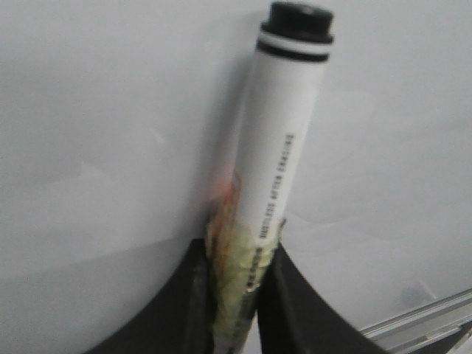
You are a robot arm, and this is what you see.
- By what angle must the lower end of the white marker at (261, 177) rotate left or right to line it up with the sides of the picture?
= Turn it right by 15°
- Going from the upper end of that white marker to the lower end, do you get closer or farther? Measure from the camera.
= Farther
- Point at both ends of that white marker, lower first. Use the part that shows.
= (216, 353) and (307, 5)
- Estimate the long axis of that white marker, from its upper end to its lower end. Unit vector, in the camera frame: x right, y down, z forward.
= (-0.20, 0.88, 0.44)
